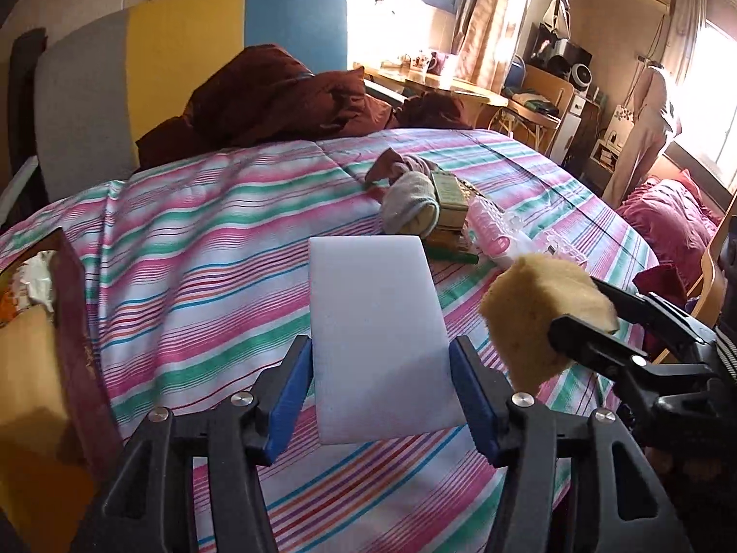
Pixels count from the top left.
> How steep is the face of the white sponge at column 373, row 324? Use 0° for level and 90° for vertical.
10 degrees
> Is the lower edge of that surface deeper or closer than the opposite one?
Closer
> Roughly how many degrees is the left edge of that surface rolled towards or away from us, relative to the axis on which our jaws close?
7 degrees towards
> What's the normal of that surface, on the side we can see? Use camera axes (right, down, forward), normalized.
x=0.10, y=-0.55, z=-0.83
